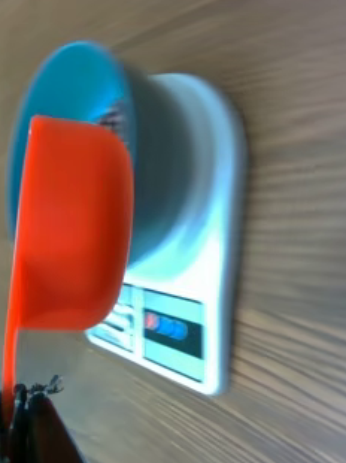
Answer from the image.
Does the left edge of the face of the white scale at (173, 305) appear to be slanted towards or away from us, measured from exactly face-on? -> Away
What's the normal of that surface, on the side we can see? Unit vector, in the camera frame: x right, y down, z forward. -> x=-0.74, y=0.04, z=-0.67
